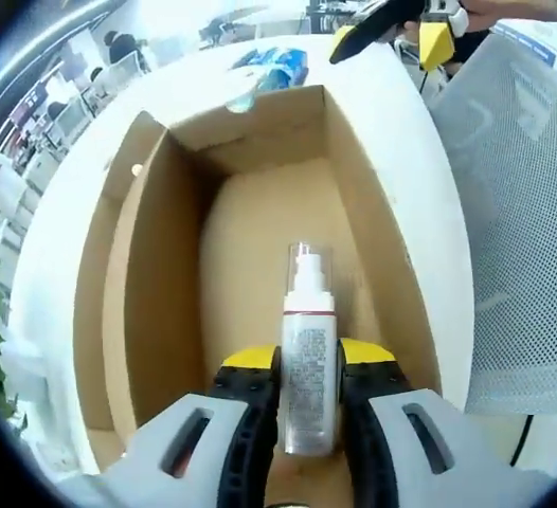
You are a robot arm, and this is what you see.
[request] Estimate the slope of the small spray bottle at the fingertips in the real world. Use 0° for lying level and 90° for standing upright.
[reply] 12°
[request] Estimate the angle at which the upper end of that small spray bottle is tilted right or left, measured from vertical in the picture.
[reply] 0°
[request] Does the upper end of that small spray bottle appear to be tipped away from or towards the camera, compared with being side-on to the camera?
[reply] Away
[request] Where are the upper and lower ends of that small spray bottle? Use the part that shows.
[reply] (307,243) and (309,456)
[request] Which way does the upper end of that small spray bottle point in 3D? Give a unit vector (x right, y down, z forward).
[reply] (0.06, -0.83, 0.56)
